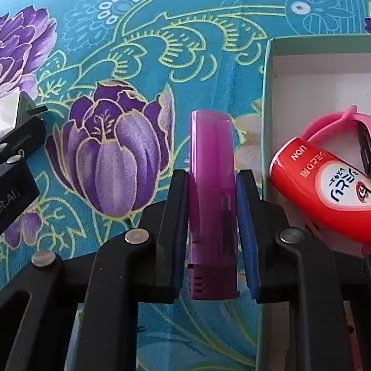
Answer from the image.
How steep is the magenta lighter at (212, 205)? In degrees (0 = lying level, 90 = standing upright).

1°

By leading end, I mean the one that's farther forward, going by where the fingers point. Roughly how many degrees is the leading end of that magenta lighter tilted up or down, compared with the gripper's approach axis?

42° up

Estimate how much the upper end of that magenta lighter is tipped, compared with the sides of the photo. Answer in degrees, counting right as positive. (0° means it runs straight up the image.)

0

